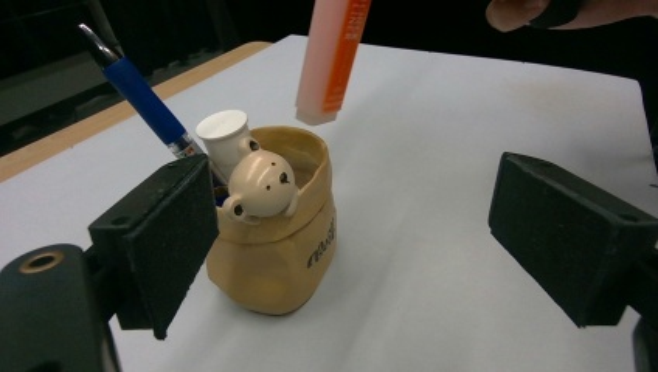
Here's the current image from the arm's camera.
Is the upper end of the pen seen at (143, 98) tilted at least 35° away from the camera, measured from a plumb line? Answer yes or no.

No

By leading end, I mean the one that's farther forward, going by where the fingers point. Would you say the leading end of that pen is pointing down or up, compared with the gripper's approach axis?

Down

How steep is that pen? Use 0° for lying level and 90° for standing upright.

69°

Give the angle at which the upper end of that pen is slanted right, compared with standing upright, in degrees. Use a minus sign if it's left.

-17

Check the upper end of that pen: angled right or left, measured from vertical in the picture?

Left

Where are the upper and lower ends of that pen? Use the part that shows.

(80, 24) and (193, 159)

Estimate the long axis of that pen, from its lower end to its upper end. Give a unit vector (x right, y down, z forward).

x=-0.41, y=-0.72, z=-0.56

